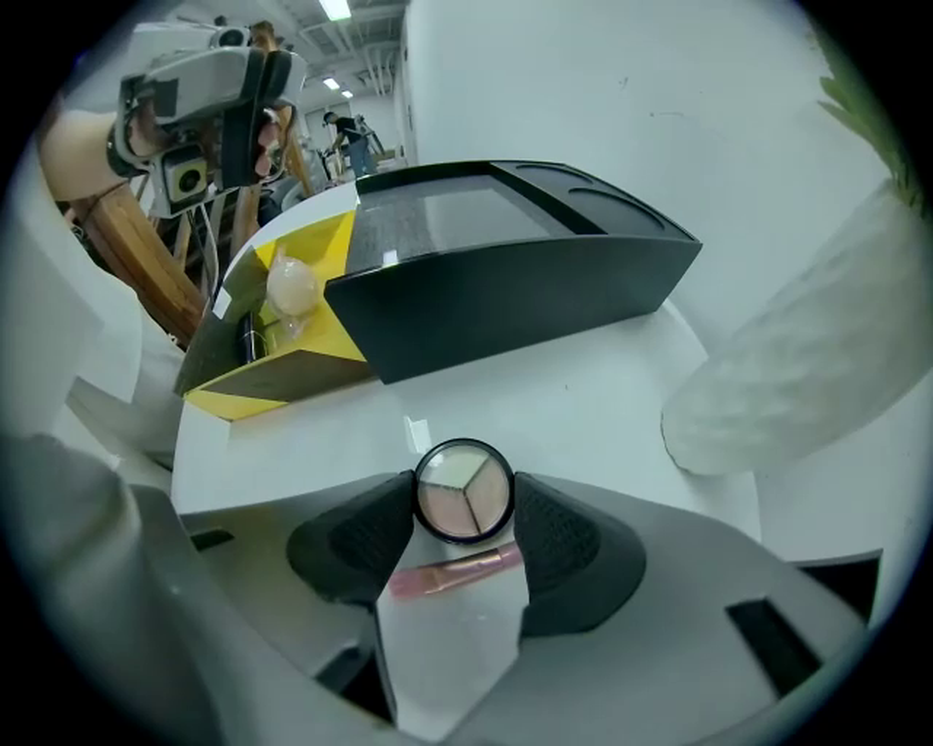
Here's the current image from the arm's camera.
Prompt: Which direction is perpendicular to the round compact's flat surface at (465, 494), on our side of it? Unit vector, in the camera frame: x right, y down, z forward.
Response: x=-0.01, y=-0.37, z=-0.93

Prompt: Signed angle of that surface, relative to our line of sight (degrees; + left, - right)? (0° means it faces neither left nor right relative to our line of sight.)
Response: 1

